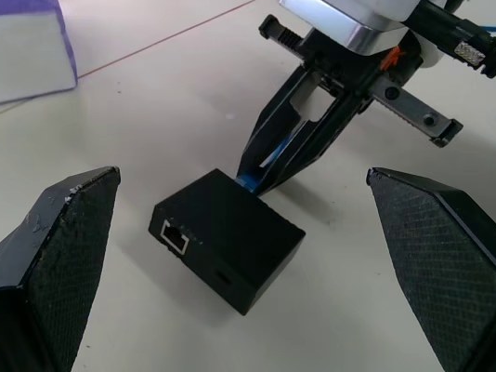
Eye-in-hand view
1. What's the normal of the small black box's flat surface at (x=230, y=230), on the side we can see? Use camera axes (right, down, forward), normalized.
x=0.19, y=-0.60, z=-0.78
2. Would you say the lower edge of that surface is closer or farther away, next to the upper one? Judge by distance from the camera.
Closer
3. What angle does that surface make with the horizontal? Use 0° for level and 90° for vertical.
4°
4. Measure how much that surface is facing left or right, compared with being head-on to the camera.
Right by 10°
